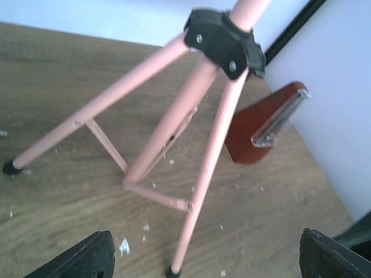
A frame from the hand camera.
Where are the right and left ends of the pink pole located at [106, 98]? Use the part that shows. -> [188, 38] and [14, 167]
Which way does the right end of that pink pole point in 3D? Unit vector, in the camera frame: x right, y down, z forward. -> x=0.77, y=-0.38, z=-0.51
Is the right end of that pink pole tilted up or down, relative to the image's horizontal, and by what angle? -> Up by 36°
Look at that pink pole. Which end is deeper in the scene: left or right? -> Left
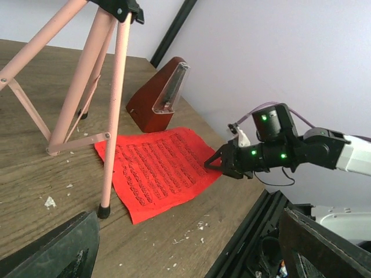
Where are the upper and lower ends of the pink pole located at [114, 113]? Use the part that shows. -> [126, 11] and [104, 209]
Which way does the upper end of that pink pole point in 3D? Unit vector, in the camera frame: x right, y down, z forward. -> x=0.23, y=-0.88, z=-0.42
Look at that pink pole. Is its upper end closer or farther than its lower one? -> Closer
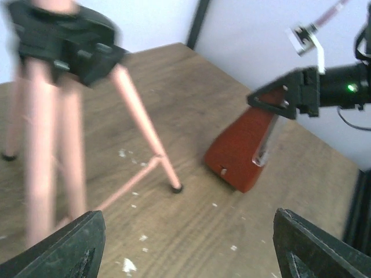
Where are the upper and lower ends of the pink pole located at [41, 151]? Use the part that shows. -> [43, 60] and [39, 245]
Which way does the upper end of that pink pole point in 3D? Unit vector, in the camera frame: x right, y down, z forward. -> x=0.19, y=-0.95, z=-0.26
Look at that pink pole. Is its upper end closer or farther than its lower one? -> Closer
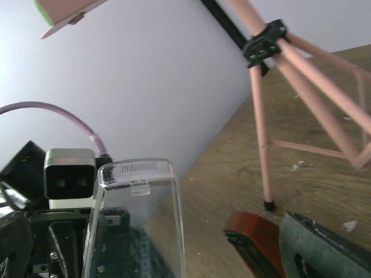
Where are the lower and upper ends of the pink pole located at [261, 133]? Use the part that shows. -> [269, 202] and [254, 66]
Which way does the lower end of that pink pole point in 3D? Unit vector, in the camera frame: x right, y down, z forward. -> x=0.23, y=0.79, z=0.57
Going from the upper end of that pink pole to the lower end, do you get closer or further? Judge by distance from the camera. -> Further
